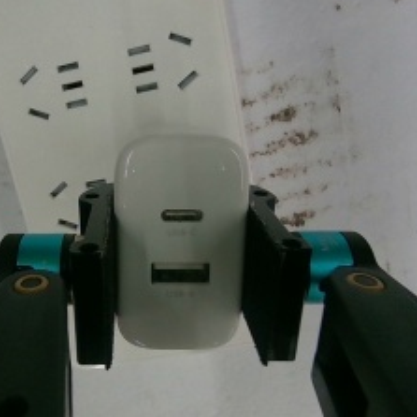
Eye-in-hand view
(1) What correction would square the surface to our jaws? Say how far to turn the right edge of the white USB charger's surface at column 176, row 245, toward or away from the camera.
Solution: turn it 3 degrees away from the camera
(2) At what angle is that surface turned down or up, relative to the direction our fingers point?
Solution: 8 degrees up
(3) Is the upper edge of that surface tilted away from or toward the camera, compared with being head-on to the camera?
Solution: toward
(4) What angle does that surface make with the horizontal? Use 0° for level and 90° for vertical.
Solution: 4 degrees
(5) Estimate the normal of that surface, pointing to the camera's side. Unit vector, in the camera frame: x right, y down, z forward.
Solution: [0.14, 0.20, -0.97]
